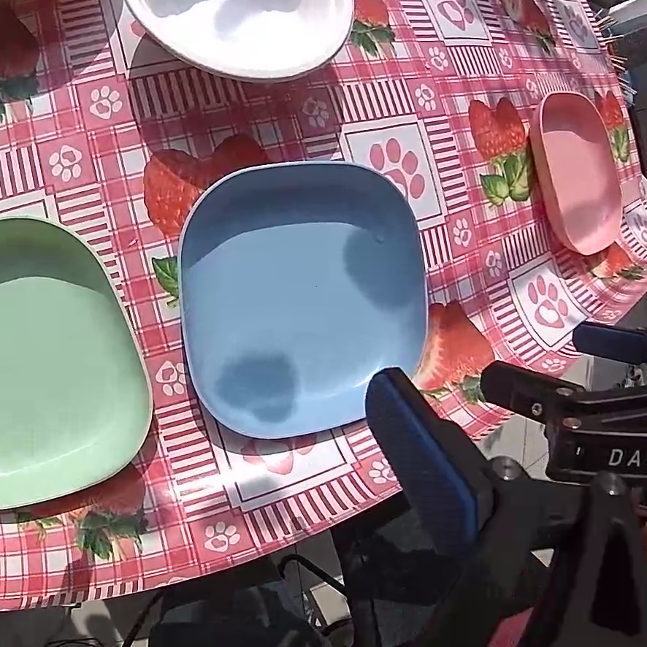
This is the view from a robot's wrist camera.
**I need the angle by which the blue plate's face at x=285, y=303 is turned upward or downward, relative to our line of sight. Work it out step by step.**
Normal (right, down, forward): (0.43, 0.08, -0.90)
Result: downward by 3°

